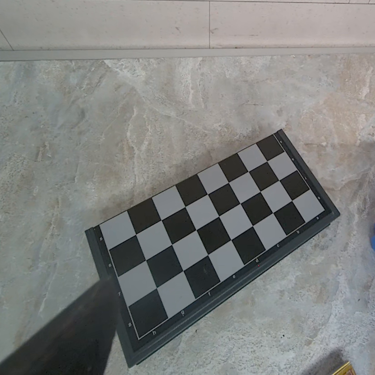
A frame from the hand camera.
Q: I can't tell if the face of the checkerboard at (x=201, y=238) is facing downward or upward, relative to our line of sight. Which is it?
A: up
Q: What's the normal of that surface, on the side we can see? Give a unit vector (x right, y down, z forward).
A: x=-0.08, y=-0.36, z=-0.93
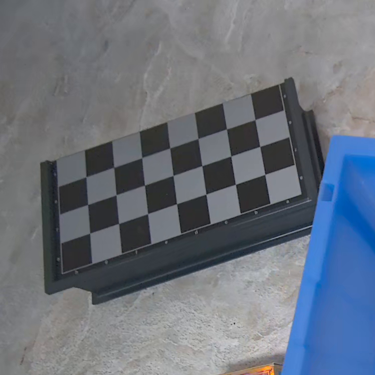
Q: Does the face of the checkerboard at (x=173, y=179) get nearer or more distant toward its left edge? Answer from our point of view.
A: more distant
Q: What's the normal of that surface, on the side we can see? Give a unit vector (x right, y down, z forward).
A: x=-0.65, y=-0.43, z=-0.63
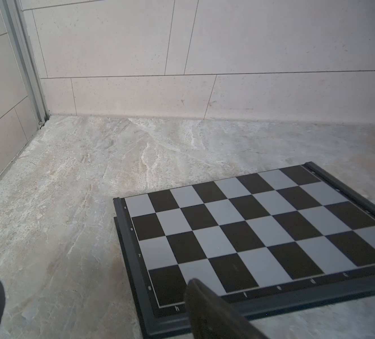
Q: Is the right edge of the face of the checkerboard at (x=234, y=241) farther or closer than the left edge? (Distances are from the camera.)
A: farther
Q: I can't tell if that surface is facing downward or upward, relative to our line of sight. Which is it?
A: up
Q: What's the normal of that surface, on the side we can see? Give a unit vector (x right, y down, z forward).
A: x=0.18, y=-0.75, z=-0.64
